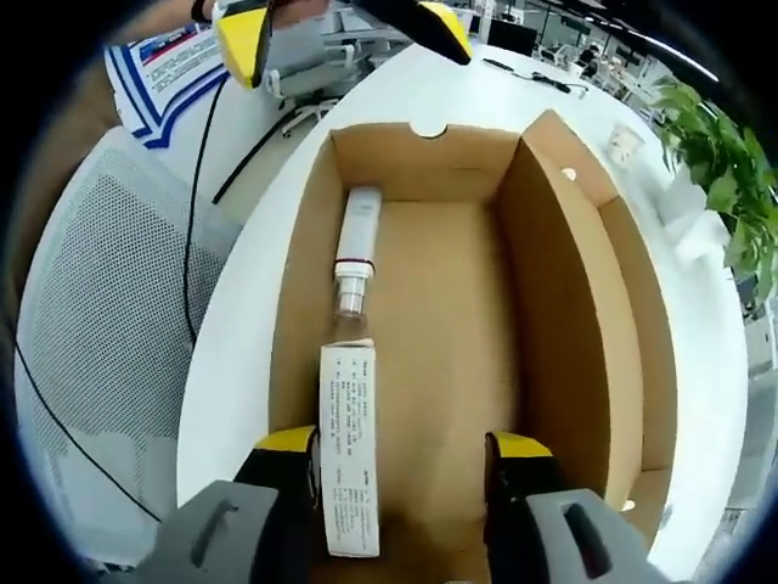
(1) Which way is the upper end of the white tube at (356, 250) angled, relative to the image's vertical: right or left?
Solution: right
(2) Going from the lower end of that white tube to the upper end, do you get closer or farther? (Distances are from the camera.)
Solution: farther
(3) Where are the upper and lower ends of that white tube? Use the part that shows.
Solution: (366, 186) and (348, 314)
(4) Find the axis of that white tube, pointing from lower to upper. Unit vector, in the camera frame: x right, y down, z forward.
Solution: [0.07, -0.94, 0.33]
